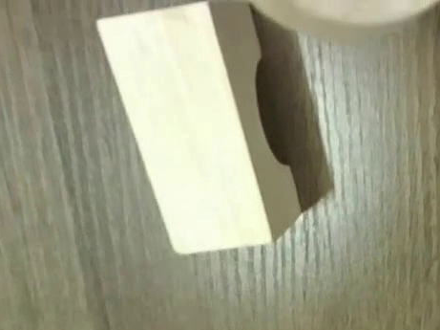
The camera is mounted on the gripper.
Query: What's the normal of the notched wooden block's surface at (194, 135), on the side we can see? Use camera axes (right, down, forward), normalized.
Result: [-0.40, 0.24, -0.89]
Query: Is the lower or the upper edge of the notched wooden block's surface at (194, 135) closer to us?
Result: the upper edge
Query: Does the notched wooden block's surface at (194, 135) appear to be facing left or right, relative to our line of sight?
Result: left
